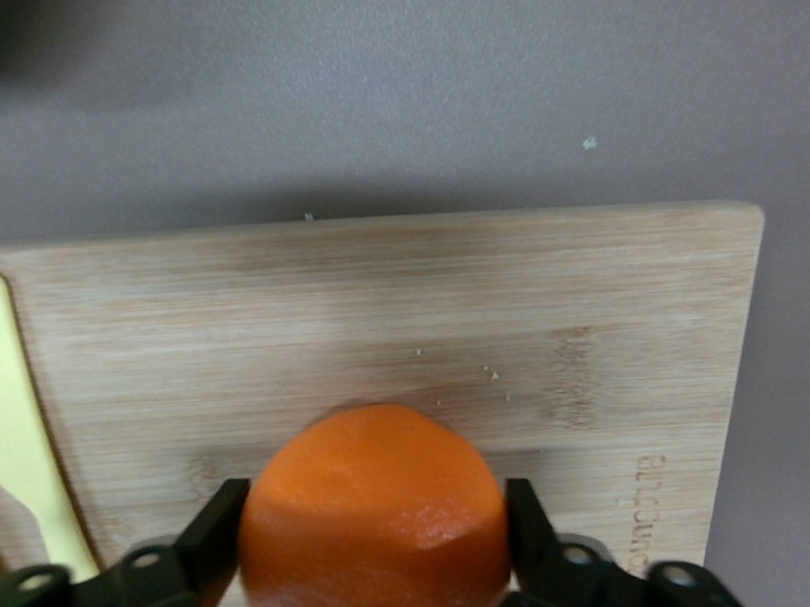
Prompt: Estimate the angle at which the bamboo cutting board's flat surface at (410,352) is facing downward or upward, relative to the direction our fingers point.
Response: 13 degrees downward

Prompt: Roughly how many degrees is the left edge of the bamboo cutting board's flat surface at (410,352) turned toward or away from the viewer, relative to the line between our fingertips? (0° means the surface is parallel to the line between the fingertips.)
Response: 2 degrees toward the viewer

